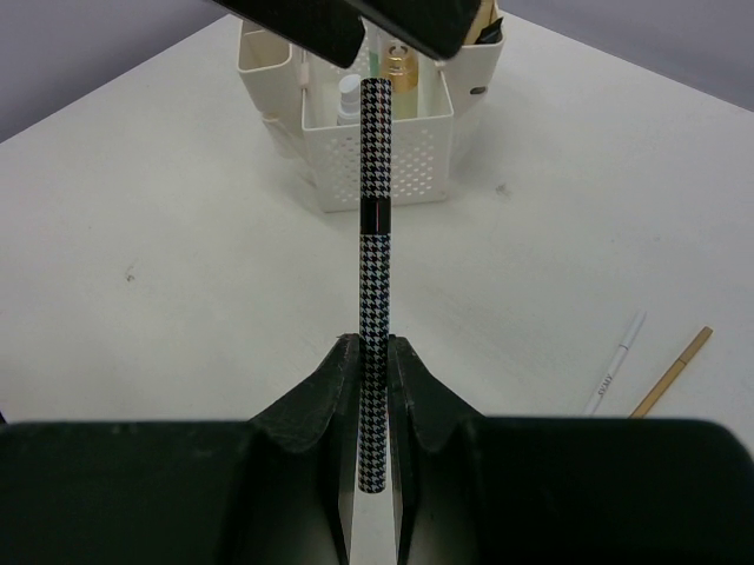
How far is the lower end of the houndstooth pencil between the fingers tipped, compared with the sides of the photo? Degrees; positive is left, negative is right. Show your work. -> Ends: lower (373,492); upper (375,79)
Result: 0
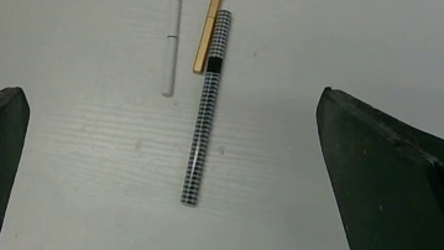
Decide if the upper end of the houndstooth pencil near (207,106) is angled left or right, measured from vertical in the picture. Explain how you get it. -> Ends: upper (224,11); lower (189,205)
Result: right
